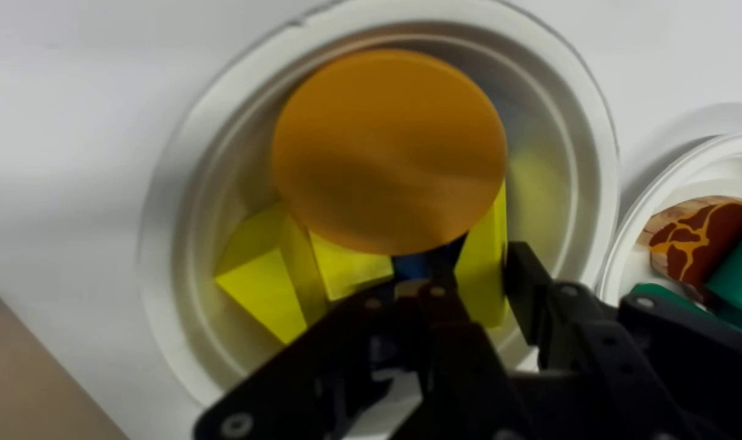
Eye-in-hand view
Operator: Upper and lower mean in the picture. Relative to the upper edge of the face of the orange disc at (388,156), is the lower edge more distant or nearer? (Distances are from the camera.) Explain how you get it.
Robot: Normal (right, down, forward): (0.14, 0.44, -0.89)
Result: More distant
